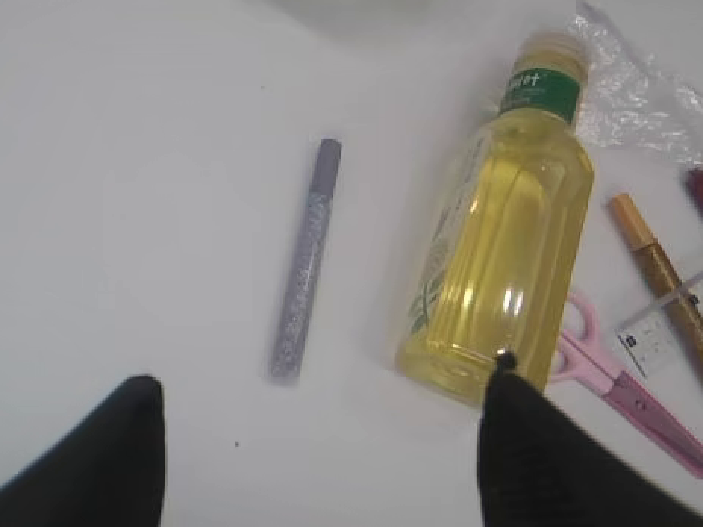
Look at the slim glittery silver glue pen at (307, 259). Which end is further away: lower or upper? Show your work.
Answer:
Ends: upper (332, 139); lower (281, 381)
Axis, lower to upper (right, down, forward): x=0.17, y=-0.92, z=0.36
Result: The upper end.
